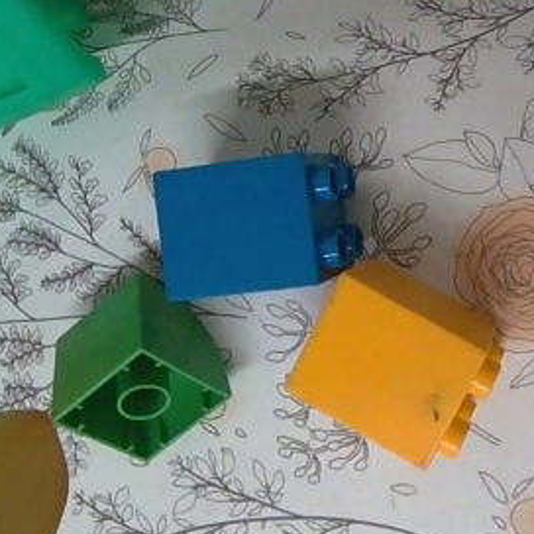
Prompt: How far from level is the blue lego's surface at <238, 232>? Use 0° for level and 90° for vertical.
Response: 1 degree

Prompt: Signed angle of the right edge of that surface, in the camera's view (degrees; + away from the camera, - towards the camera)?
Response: -23

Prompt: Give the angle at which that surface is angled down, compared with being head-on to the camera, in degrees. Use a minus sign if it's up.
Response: 6

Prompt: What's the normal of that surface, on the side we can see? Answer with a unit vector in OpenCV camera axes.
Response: (-0.35, 0.13, -0.93)

